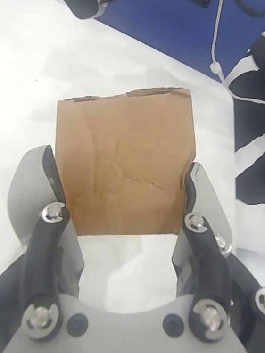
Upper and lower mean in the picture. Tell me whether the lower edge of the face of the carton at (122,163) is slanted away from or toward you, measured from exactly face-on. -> toward
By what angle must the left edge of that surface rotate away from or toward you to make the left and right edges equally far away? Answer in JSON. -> {"turn": "toward", "degrees": 8}
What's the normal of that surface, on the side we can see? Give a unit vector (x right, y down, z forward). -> (-0.09, -0.20, -0.98)
